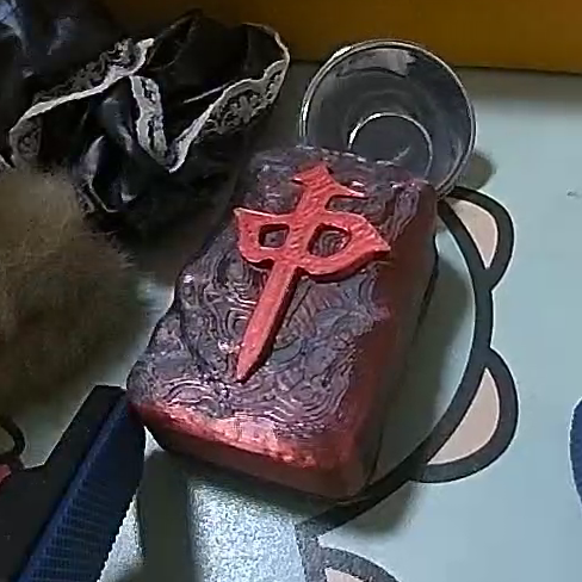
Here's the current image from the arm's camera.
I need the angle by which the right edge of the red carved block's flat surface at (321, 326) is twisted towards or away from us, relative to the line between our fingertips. towards us by 6°
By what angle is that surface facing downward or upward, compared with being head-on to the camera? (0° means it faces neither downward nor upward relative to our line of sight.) upward by 27°
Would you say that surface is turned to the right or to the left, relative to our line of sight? to the left
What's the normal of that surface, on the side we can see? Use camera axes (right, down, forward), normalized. (-0.18, -0.49, -0.85)
